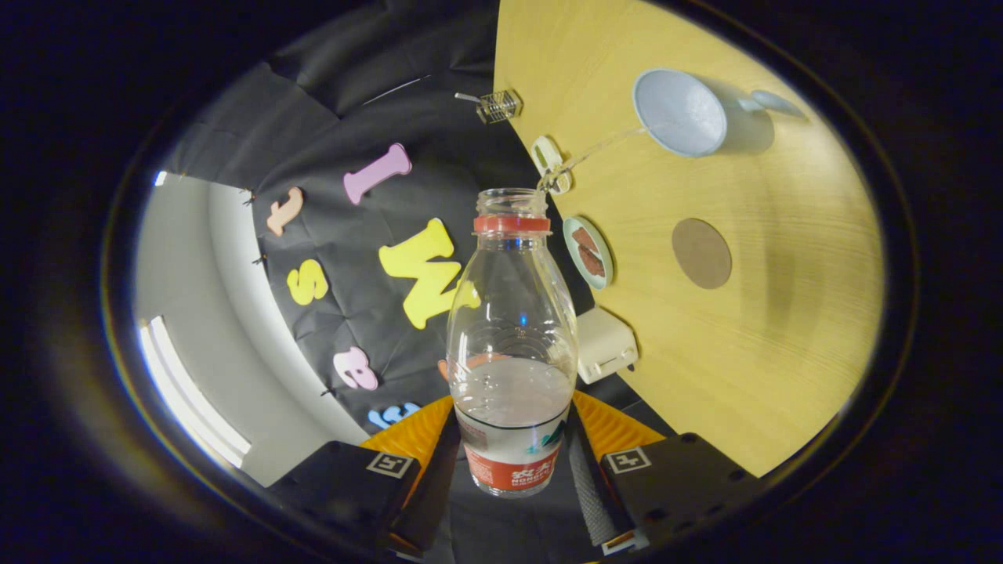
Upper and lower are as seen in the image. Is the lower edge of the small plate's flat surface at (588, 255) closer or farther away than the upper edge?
farther away
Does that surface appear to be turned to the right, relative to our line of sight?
no
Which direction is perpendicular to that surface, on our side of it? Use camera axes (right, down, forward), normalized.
x=-0.92, y=0.37, z=-0.08
